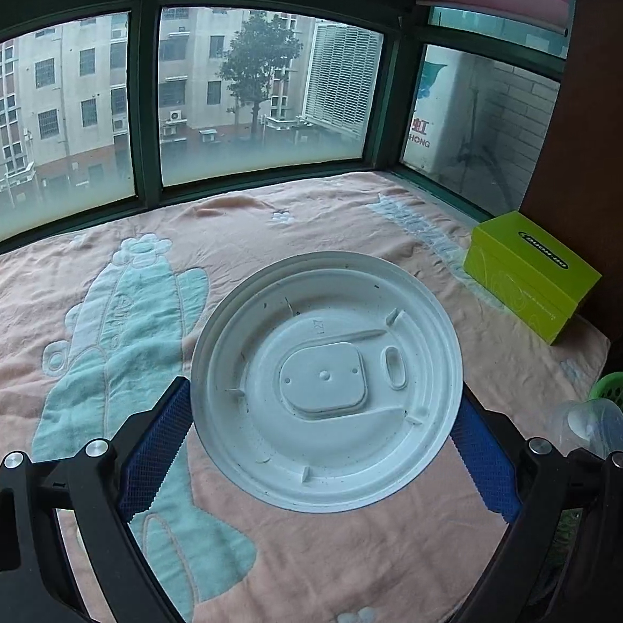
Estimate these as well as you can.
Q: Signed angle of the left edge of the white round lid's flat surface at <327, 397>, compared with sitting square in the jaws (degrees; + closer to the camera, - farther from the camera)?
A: -8
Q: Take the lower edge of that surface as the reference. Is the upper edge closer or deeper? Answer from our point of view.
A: deeper
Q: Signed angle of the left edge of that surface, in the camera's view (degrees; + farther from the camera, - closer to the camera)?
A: 6
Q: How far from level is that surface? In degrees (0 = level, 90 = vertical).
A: 23°
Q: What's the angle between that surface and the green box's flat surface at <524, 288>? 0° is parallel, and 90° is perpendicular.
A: 75°
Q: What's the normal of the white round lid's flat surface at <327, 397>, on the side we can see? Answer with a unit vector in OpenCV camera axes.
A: (-0.14, -0.45, -0.88)
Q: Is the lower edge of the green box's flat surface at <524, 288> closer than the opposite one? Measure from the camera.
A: no
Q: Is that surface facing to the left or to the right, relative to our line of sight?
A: to the left
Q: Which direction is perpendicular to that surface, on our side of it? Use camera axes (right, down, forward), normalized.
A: (-0.88, 0.35, -0.33)
